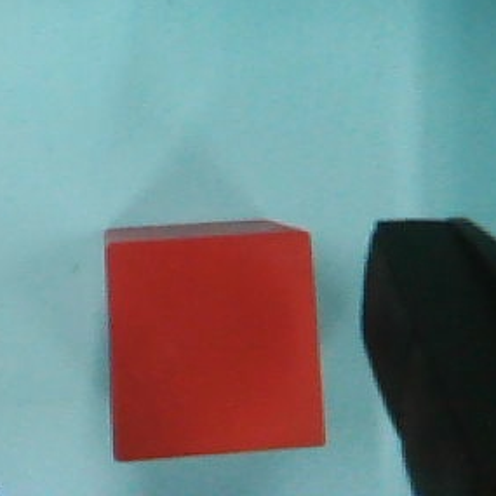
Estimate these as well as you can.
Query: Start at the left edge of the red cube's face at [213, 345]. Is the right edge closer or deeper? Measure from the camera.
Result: Deeper.
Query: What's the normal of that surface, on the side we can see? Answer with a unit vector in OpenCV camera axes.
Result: (0.19, 0.06, -0.98)
